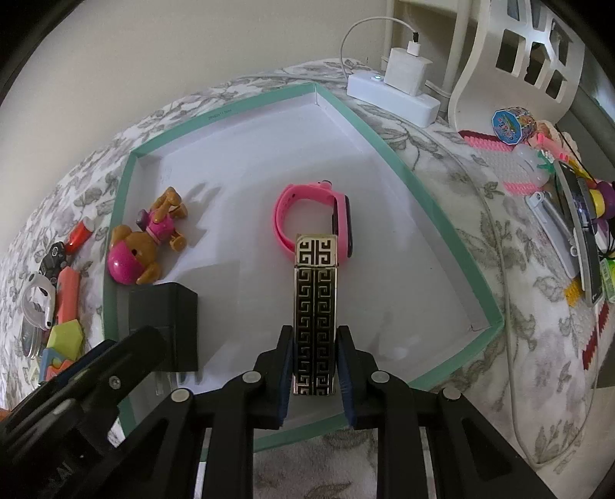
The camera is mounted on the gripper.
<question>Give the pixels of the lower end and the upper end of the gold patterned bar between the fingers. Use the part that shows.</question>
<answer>(x=312, y=395) and (x=316, y=234)</answer>
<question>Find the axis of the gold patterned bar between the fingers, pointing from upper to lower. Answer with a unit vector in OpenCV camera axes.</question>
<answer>[-0.03, 0.99, -0.15]</answer>
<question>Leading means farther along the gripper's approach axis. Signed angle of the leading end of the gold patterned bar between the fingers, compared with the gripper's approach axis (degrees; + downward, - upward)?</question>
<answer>-71</answer>
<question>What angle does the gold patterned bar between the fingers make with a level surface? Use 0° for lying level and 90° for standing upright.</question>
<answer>20°</answer>
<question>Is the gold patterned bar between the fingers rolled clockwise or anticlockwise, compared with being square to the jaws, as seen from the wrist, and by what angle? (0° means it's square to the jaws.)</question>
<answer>2° clockwise</answer>
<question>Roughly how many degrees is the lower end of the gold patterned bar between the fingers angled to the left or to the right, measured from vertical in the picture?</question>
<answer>2° to the left</answer>
